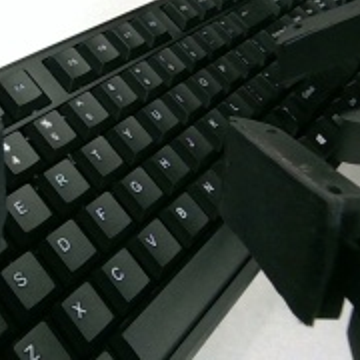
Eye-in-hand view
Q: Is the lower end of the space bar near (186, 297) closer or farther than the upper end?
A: closer
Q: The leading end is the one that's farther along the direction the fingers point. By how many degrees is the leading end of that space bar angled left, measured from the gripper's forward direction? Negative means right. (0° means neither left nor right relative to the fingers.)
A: -47
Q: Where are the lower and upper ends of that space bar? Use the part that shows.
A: (130, 358) and (239, 238)
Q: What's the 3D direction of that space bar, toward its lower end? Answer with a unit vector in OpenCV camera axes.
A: [-0.58, 0.49, -0.65]
